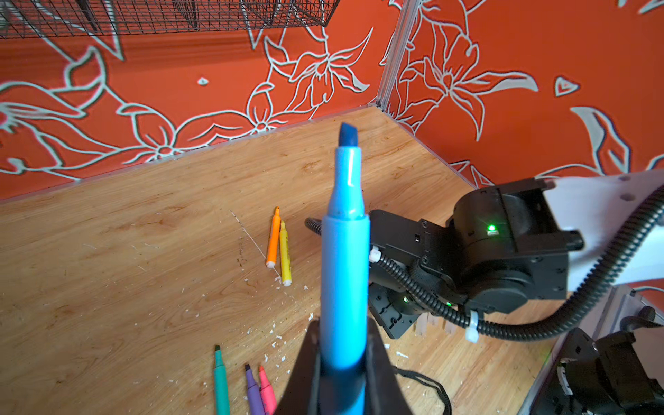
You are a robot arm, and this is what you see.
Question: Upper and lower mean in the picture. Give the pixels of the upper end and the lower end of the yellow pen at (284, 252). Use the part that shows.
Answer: (282, 220) and (287, 286)

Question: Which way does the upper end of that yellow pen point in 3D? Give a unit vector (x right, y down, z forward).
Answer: (-0.19, -0.77, 0.60)

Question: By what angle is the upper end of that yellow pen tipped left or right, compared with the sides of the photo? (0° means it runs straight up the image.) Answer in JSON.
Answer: {"direction": "left", "degrees": 4}

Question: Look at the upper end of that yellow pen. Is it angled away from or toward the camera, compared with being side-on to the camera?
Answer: away

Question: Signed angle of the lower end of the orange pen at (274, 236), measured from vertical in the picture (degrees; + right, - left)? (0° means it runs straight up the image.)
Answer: -8

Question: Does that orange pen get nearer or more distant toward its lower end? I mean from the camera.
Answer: nearer

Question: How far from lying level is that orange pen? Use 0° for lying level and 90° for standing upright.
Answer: 0°

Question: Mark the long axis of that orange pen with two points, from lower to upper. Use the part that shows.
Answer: (270, 268) and (278, 206)

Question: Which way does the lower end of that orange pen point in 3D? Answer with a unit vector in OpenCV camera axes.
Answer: (0.03, 0.78, -0.62)

